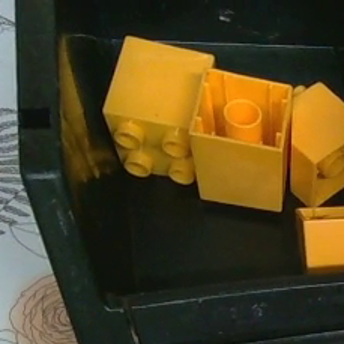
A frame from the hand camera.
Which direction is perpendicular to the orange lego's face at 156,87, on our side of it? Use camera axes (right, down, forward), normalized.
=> [-0.10, -0.59, -0.80]
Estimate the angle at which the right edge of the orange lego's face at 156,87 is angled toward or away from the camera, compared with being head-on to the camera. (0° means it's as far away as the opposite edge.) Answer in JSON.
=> {"direction": "toward", "degrees": 8}
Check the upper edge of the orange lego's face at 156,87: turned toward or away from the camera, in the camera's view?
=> away
